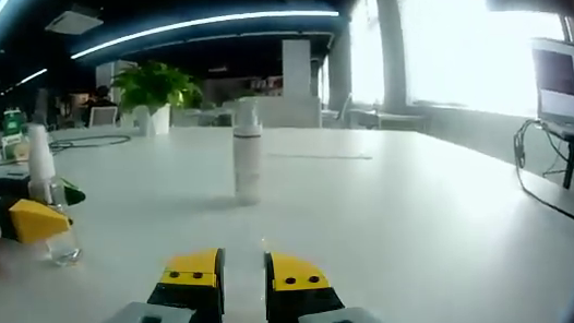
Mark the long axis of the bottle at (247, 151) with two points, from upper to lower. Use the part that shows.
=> (246, 98) and (247, 204)
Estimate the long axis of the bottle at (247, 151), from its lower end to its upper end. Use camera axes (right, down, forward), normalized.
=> x=0.02, y=-0.98, z=-0.20
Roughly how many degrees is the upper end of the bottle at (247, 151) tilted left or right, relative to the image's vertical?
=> 0 degrees
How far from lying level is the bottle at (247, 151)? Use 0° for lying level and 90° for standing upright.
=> 88 degrees
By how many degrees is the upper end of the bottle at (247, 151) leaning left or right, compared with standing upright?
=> 0 degrees
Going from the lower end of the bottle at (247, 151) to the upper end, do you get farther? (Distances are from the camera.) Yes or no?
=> no
